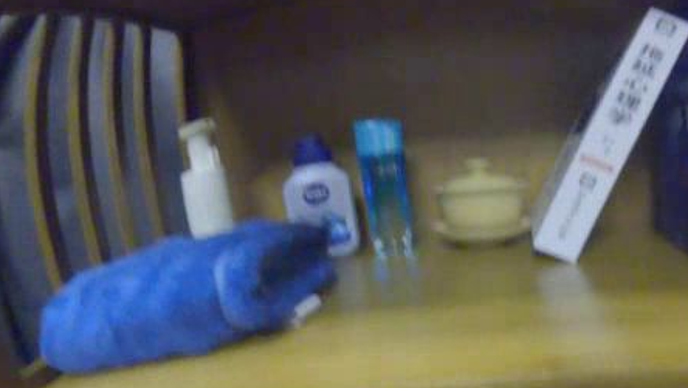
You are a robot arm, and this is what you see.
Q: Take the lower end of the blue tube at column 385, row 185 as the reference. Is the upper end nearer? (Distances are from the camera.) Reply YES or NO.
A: YES
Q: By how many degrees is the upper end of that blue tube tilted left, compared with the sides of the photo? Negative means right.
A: 9
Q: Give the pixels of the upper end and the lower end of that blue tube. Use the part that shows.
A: column 375, row 117 and column 396, row 253
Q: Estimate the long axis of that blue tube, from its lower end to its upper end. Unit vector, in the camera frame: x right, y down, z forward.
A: (-0.18, -0.97, -0.16)
